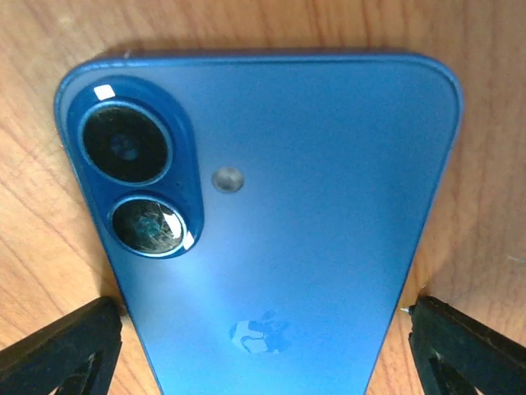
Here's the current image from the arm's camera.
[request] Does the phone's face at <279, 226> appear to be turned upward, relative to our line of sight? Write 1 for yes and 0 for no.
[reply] 0
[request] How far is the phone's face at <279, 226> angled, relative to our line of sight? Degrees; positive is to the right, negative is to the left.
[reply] 4
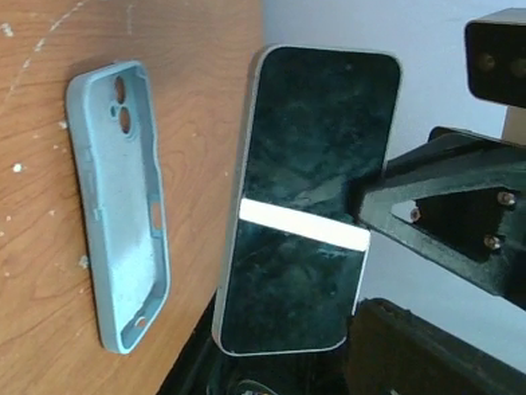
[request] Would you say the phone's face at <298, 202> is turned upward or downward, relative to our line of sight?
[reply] downward
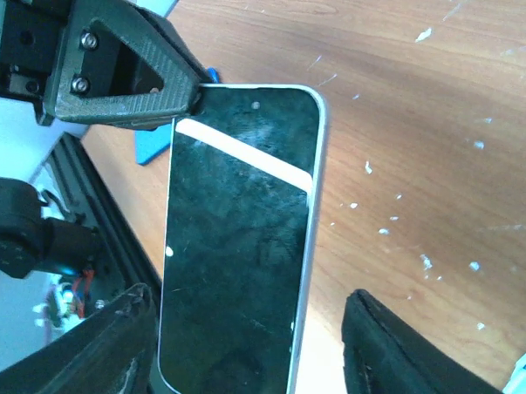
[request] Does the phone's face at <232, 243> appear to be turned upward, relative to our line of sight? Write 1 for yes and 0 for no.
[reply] 0
